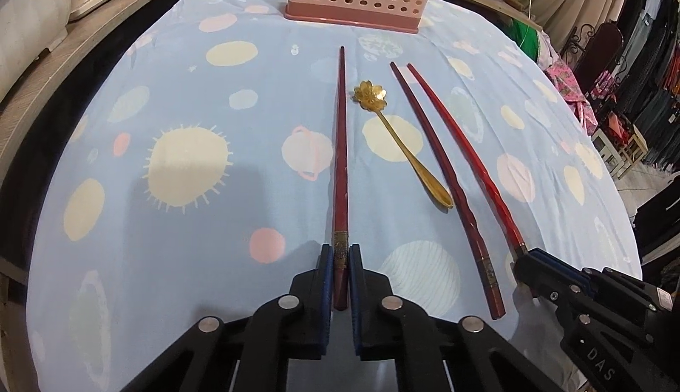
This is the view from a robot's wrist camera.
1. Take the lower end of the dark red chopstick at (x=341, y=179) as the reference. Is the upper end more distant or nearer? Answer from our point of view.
more distant
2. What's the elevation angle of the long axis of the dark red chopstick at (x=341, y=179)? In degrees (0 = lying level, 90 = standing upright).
2 degrees
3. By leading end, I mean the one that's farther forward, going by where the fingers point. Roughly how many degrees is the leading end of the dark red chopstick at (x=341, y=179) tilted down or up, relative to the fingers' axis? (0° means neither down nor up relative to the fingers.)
41 degrees up
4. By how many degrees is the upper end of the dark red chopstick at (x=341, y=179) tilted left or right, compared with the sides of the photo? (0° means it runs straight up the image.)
0 degrees
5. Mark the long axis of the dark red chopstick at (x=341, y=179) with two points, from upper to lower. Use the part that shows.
(x=341, y=46) and (x=340, y=311)
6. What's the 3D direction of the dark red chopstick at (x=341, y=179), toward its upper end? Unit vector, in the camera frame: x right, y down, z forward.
(0.01, -0.86, 0.52)
